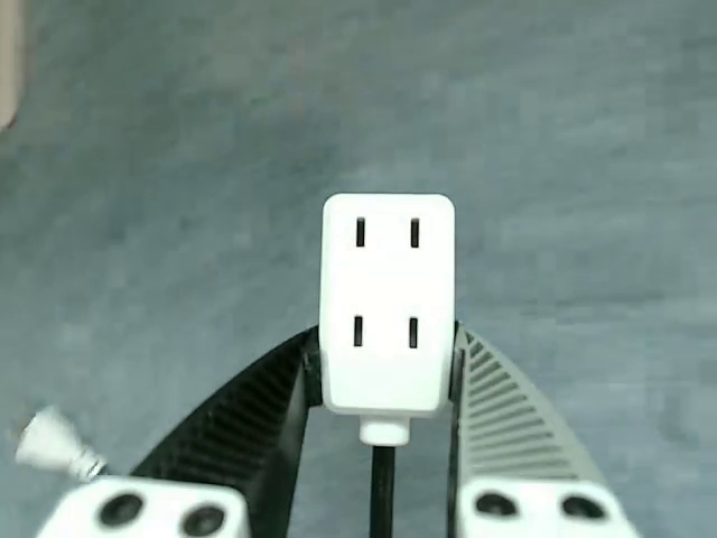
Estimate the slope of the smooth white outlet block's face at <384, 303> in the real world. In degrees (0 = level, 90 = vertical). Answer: 15°
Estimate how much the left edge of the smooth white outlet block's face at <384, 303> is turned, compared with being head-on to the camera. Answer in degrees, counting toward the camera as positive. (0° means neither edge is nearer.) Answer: -1
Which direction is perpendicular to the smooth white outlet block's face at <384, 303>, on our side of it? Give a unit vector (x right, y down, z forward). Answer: [-0.07, 0.00, -1.00]
